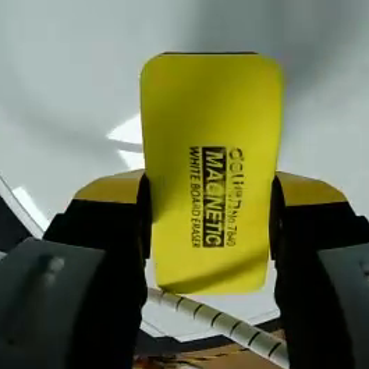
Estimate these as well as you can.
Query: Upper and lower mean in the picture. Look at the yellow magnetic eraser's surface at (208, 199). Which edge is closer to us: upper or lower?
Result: upper
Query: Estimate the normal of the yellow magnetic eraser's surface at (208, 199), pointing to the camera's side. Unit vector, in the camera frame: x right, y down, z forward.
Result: x=-0.08, y=0.43, z=-0.90
